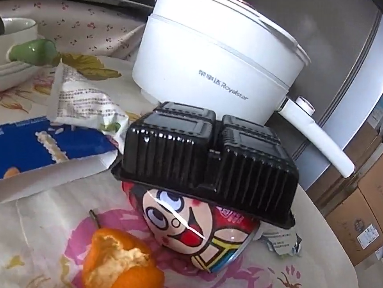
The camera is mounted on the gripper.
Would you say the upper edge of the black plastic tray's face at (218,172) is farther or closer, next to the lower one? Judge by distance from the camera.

Closer

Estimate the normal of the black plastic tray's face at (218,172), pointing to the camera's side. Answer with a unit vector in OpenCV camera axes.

x=-0.11, y=0.16, z=-0.98

